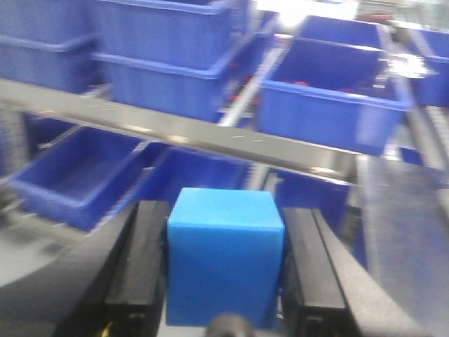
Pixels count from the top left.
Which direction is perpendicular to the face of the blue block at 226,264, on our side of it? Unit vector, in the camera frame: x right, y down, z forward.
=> x=0.02, y=0.44, z=-0.90
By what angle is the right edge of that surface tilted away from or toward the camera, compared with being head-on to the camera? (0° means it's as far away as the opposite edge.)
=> 2° away from the camera
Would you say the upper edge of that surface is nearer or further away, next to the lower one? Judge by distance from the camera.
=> Nearer
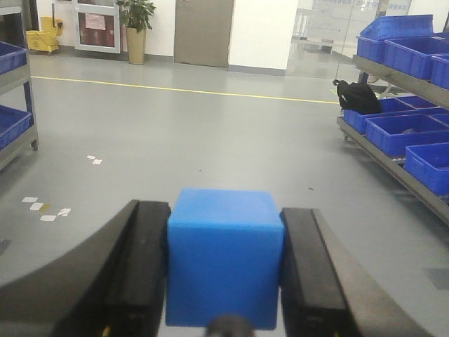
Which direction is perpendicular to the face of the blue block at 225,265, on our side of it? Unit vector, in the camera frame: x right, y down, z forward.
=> x=0.02, y=0.32, z=-0.95
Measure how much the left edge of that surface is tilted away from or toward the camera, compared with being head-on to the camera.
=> 1° toward the camera
